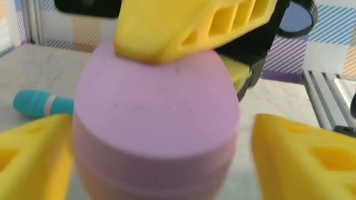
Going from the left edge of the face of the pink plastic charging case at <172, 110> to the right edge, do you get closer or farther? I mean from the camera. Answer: Farther
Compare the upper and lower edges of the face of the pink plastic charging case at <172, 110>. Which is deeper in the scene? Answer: Upper
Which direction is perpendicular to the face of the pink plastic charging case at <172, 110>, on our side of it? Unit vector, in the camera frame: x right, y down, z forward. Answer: [0.13, -0.68, -0.72]
